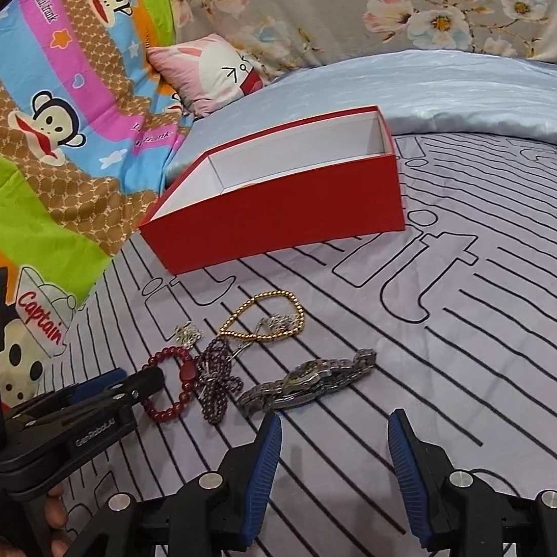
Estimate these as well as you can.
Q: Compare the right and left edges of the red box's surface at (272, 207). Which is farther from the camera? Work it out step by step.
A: Normal (right, down, forward): [-0.14, 0.71, -0.69]
Result: the left edge
